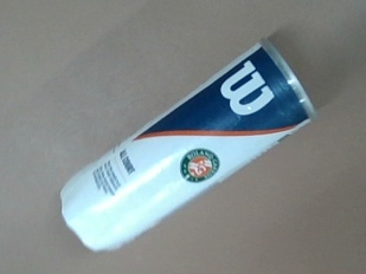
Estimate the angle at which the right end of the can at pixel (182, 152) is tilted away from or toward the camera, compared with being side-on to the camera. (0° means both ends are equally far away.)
Toward by 12 deg.
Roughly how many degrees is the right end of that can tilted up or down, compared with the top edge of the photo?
Up by 35 deg.
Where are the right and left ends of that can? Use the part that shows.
(294, 74) and (70, 229)
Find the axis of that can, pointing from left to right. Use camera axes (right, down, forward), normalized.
[0.81, -0.56, -0.17]
